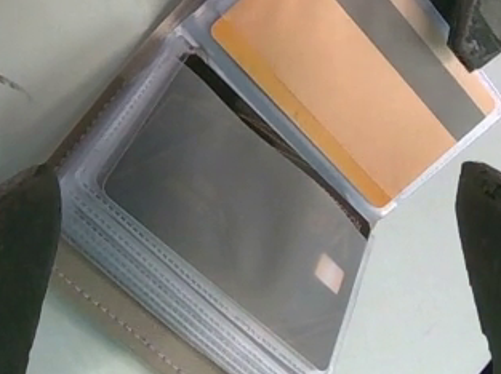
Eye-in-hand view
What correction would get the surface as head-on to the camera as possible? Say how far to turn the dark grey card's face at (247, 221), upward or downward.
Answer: turn it downward by 11 degrees
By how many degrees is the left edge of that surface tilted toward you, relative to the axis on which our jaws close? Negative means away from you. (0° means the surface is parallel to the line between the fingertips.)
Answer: 39
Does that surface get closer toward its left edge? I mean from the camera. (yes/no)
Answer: yes
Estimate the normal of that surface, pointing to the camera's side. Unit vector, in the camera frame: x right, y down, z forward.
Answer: [0.61, -0.19, -0.77]
